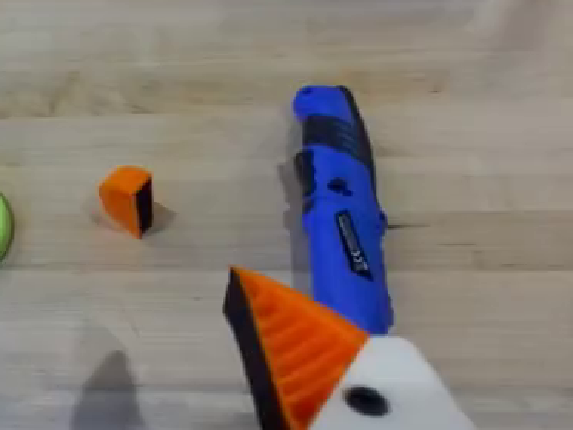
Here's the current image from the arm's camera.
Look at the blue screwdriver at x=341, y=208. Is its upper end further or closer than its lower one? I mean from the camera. Further
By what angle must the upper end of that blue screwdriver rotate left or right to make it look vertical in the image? Turn it right by 8 deg
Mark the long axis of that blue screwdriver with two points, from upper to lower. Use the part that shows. x=324, y=82 and x=358, y=335
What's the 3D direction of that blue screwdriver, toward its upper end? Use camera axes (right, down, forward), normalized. x=-0.09, y=-0.91, z=0.40
